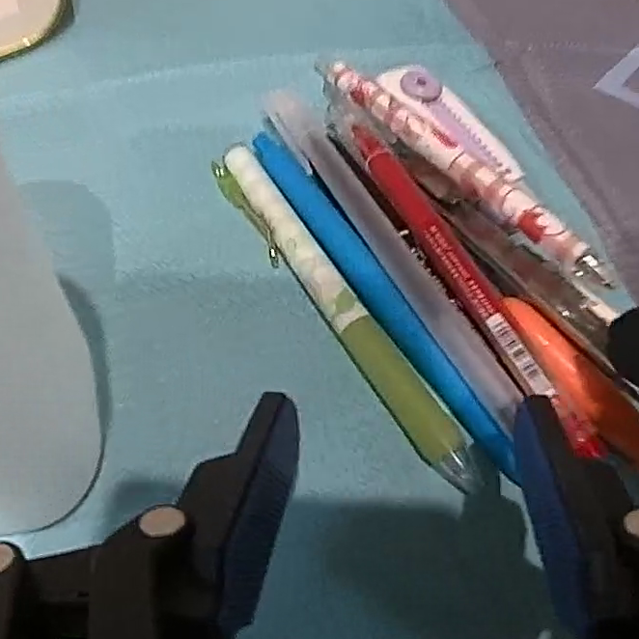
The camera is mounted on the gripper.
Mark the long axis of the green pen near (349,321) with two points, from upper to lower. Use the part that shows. (228,150) and (478,487)
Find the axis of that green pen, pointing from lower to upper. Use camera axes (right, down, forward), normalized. x=-0.54, y=-0.75, z=0.38
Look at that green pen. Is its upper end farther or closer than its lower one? farther
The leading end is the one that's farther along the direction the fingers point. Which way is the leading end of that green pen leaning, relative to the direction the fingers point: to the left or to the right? to the left
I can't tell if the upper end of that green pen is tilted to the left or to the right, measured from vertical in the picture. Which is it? to the left
